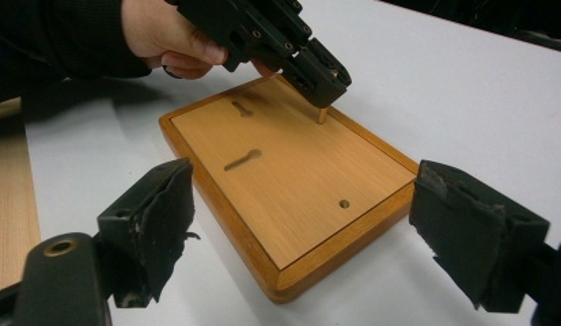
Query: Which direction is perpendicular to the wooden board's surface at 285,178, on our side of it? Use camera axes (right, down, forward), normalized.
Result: (-0.04, -0.71, -0.71)
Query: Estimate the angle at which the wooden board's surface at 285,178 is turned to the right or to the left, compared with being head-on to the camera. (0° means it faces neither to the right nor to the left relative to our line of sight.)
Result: to the left by 2°
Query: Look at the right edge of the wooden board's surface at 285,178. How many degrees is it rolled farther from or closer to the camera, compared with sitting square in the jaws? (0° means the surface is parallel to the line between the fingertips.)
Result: closer to the camera by 4°
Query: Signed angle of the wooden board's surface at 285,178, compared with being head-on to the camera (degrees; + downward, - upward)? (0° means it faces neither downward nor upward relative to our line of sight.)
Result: -42
